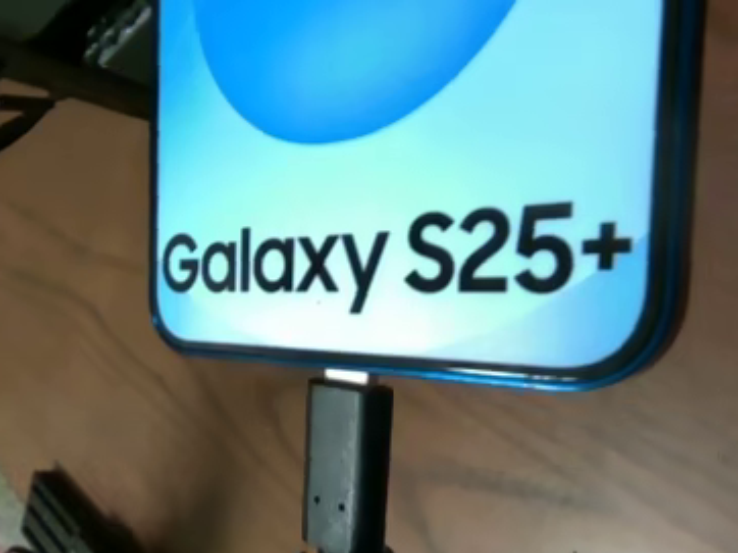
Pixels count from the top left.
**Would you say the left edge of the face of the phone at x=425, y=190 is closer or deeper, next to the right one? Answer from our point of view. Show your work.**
Normal (right, down, forward): [-0.51, -0.03, -0.86]
Result: Deeper

